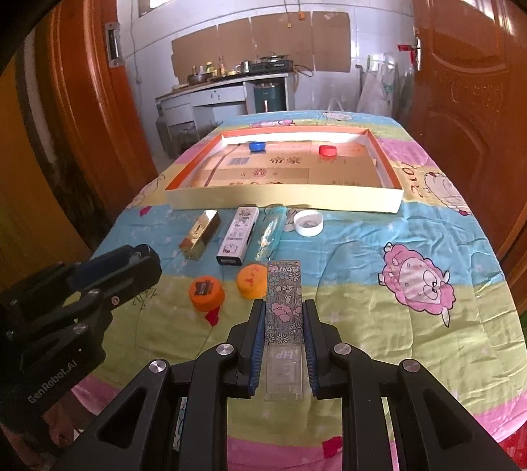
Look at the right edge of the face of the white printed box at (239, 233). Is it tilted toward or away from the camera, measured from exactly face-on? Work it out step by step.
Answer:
Normal (right, down, forward): [-0.16, -0.72, -0.68]
Result: toward
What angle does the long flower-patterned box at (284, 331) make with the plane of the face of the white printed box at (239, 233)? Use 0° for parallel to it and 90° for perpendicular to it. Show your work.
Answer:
Ends: lower (284, 400); upper (285, 260)
Axis, upper to lower (right, down, forward): [-0.06, 0.84, -0.54]
Other normal: [-0.16, -0.72, -0.68]
Result: 13°
